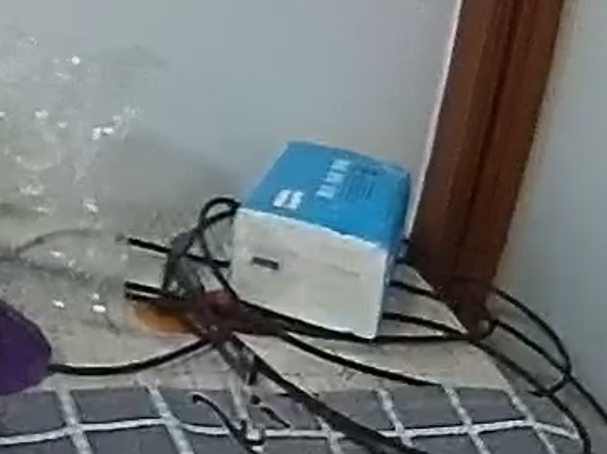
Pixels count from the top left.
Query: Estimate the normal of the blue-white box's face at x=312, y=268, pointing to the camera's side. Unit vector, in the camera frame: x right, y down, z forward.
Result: [-0.18, 0.30, -0.94]
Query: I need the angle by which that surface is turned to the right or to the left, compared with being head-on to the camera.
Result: Left by 11 deg.
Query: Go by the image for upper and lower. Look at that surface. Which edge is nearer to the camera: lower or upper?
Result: Upper.
